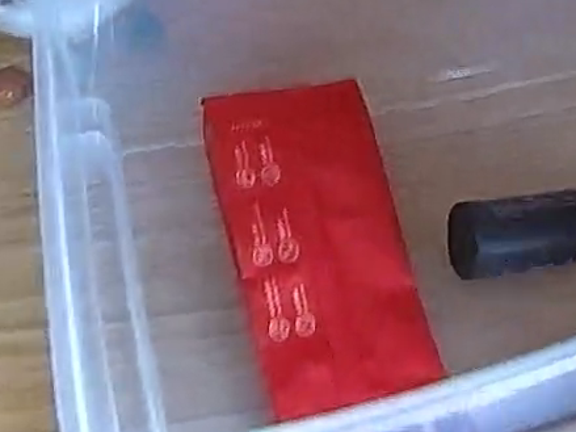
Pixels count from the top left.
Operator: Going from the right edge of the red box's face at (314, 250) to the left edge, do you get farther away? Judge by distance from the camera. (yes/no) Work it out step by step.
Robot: Normal (right, down, forward): (0.12, -0.36, -0.92)
Result: no
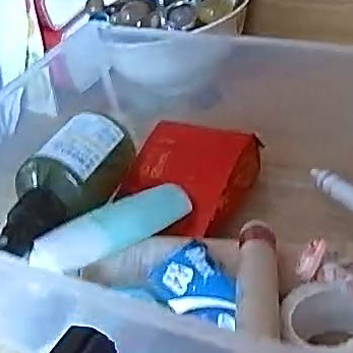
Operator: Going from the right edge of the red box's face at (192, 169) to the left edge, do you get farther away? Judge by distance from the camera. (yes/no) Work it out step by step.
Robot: Normal (right, down, forward): (-0.31, -0.58, -0.75)
Result: yes
